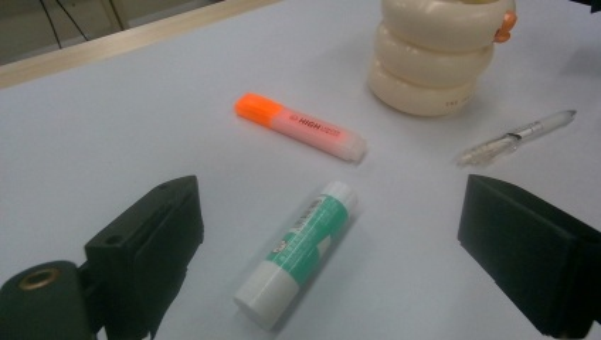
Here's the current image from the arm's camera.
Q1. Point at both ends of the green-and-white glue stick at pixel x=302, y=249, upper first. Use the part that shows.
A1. x=348, y=186 and x=251, y=318

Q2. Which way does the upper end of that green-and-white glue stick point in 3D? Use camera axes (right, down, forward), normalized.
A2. x=0.57, y=-0.63, z=0.53

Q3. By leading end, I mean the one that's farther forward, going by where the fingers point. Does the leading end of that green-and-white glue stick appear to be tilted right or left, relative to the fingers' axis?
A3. Right.

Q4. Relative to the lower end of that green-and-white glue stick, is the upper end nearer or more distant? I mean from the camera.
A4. More distant.

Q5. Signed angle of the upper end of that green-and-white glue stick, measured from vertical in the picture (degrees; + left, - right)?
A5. -37

